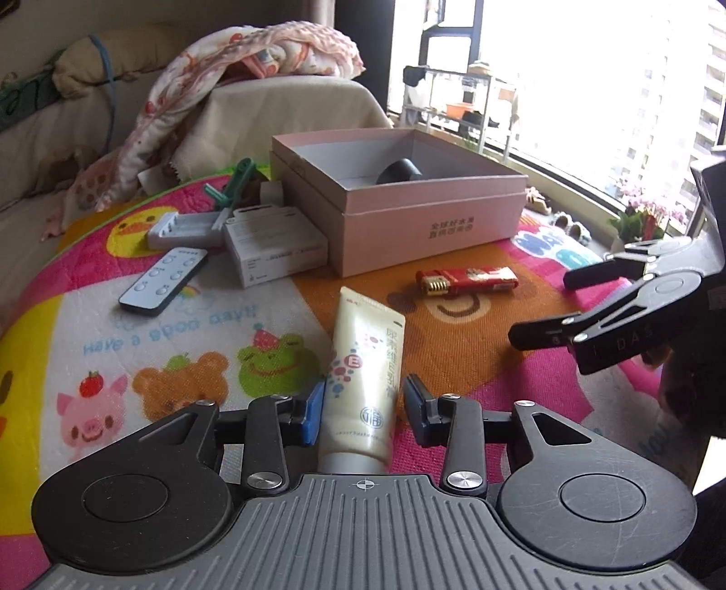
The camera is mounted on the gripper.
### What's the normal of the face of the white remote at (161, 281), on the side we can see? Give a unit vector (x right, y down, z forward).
[0.08, -0.81, -0.58]

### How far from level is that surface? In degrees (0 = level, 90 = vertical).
3°

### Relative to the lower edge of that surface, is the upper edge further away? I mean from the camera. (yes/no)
Yes

